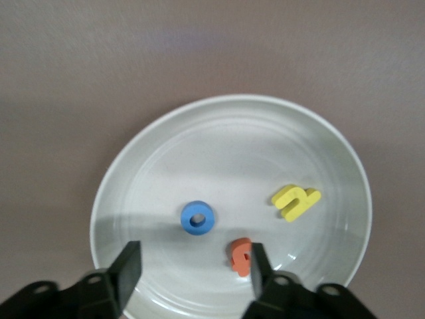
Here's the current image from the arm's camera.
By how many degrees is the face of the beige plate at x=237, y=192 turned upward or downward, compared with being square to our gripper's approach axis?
8° downward
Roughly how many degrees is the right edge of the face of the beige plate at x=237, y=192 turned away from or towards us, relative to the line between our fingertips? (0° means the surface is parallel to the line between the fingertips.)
5° away from us
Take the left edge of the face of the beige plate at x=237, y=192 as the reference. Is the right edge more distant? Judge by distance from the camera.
yes
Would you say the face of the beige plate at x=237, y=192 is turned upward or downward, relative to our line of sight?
downward
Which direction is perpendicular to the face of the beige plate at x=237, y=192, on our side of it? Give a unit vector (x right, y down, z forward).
[0.09, 0.25, -0.96]
